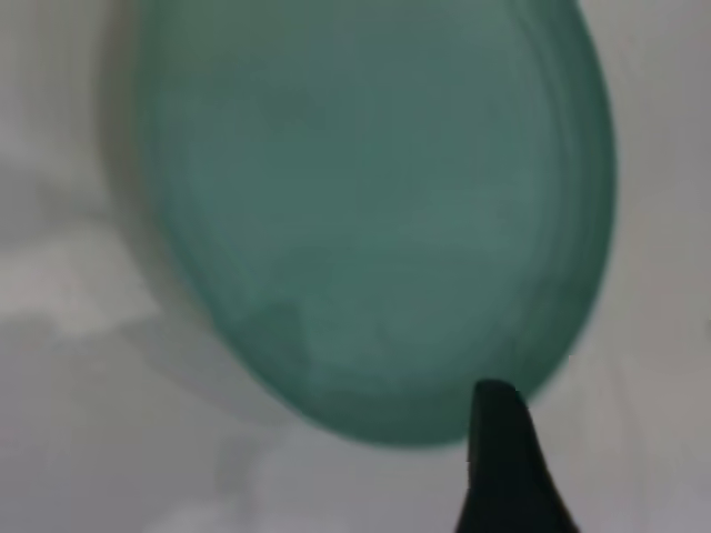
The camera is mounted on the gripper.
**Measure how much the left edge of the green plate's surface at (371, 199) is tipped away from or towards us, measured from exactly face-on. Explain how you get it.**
Normal (right, down, forward): x=0.52, y=-0.02, z=-0.85
Result: Towards by 33°.

